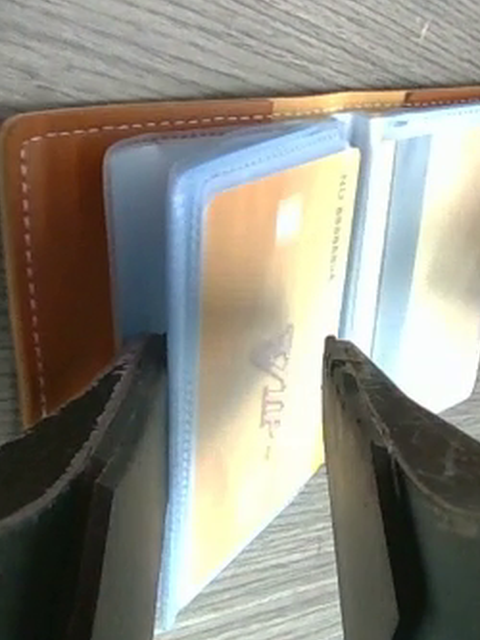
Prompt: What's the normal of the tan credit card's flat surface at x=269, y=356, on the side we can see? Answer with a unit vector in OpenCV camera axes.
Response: x=0.78, y=0.31, z=-0.54

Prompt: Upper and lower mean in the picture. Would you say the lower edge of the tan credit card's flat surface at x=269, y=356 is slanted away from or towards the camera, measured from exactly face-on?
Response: Away

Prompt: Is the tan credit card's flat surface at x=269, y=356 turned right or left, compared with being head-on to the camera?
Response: Right

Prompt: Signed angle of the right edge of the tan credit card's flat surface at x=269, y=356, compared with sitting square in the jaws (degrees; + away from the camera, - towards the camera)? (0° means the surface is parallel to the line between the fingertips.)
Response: 52

